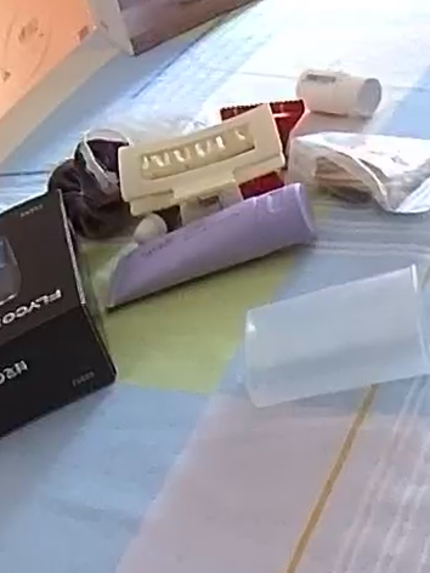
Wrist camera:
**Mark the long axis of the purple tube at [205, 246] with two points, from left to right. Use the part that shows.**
[101, 288] and [311, 208]

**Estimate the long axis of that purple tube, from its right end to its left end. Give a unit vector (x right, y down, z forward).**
x=-0.89, y=0.30, z=0.34

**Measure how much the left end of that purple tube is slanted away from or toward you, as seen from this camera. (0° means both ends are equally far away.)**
20° away

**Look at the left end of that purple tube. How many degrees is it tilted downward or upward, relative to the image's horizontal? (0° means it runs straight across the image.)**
21° down

